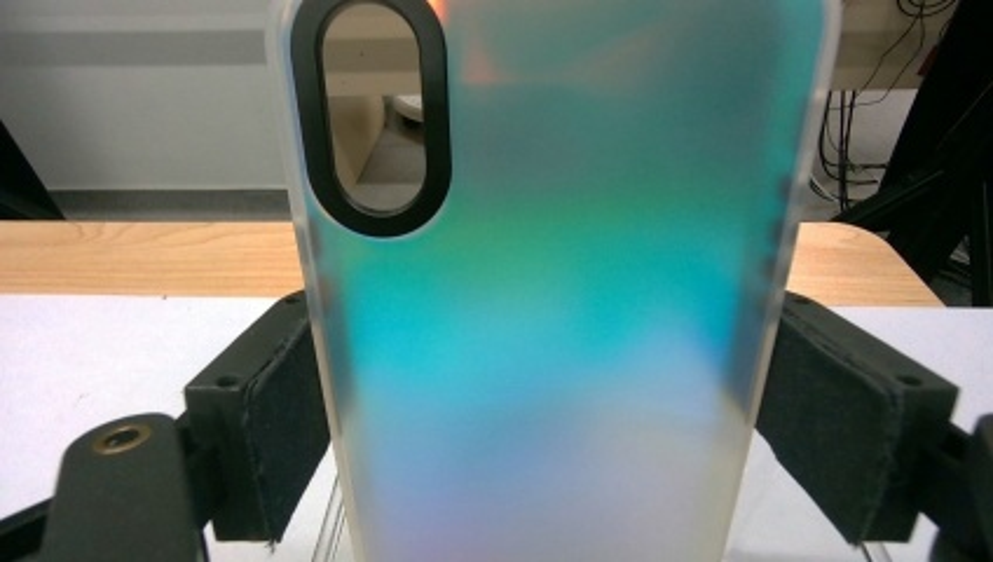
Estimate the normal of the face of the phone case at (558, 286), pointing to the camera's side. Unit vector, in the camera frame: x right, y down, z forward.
(0.03, 0.44, -0.90)
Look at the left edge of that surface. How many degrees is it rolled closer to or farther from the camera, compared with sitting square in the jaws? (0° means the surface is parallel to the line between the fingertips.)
closer by 1°
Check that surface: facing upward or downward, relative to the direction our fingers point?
down
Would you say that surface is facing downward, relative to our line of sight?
yes
